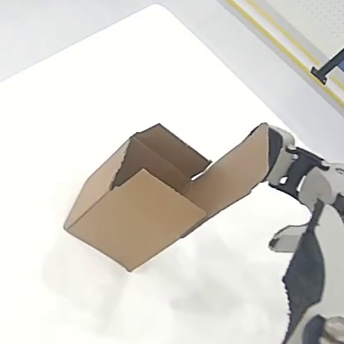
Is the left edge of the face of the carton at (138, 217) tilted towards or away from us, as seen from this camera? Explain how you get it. Normal (right, down, forward): (-0.11, 0.61, -0.79)
Result: away
